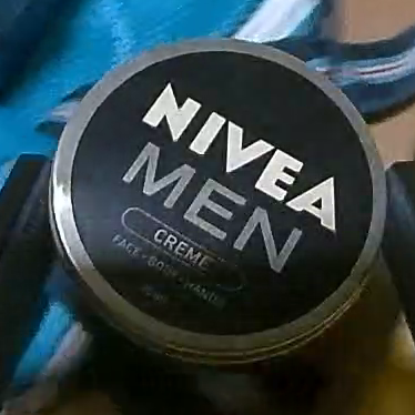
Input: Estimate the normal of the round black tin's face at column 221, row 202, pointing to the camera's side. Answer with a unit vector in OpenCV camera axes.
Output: x=0.06, y=-0.29, z=-0.95
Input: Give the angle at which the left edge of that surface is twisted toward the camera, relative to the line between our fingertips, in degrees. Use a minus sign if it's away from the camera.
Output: 4
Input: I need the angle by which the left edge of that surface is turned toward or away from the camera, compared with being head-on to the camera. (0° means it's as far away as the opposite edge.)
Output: 4° toward.
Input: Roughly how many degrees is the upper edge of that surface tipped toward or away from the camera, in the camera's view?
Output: 18° away.
